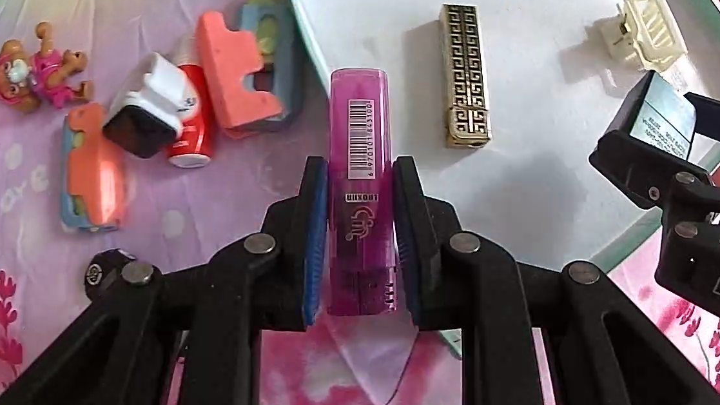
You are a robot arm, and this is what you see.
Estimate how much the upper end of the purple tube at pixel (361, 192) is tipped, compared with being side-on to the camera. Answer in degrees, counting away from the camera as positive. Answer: 3
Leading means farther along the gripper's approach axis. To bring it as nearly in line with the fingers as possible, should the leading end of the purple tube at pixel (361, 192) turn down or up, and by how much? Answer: Turn it down by 54°
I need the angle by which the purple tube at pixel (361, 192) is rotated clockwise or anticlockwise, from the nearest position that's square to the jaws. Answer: 0°
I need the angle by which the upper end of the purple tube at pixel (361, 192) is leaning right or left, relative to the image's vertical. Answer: 0°
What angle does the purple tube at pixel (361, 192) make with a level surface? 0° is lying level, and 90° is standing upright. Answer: 8°
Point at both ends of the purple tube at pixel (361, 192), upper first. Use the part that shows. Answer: (360, 68) and (361, 315)
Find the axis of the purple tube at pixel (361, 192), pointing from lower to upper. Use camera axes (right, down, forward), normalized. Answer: x=-0.01, y=-1.00, z=0.02
